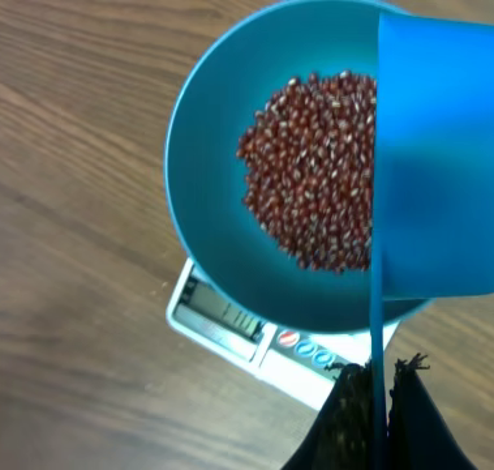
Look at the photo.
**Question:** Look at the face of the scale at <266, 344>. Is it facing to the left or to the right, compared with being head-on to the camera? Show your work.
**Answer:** Normal (right, down, forward): x=-0.43, y=0.13, z=-0.89
Result: left

